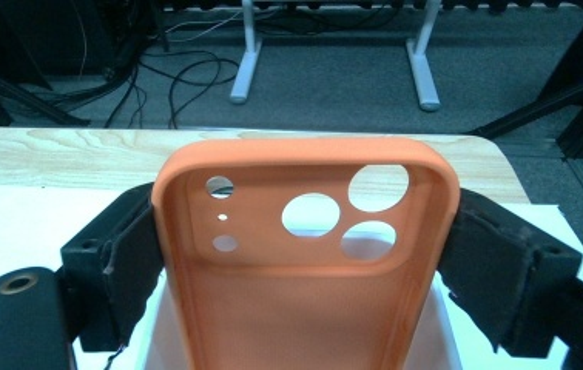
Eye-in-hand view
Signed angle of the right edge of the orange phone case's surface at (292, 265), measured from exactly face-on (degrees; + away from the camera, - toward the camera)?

3

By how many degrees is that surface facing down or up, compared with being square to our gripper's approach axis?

Down by 6°

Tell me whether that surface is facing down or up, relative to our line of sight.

Down

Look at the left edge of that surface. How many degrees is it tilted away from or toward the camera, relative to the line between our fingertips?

Away from the camera by 2°

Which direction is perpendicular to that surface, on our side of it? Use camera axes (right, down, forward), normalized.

[0.05, 0.41, -0.91]

